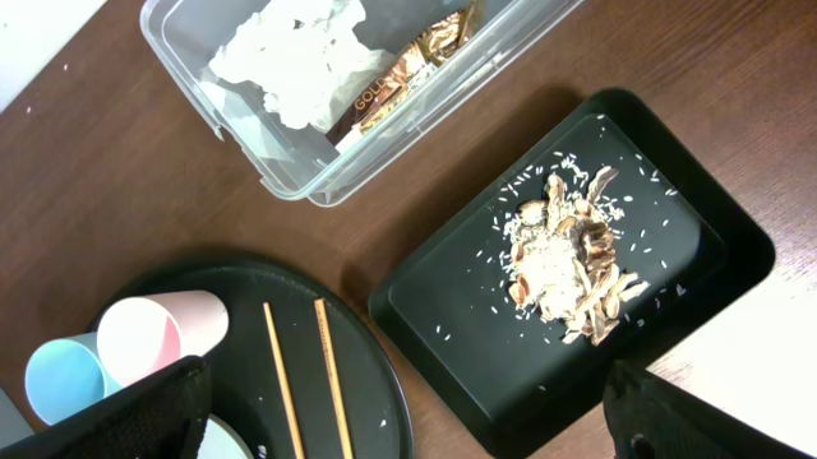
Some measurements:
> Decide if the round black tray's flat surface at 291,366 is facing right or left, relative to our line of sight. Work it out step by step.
Normal (right, down, forward): x=-0.15, y=0.06, z=-0.99
Result: Left
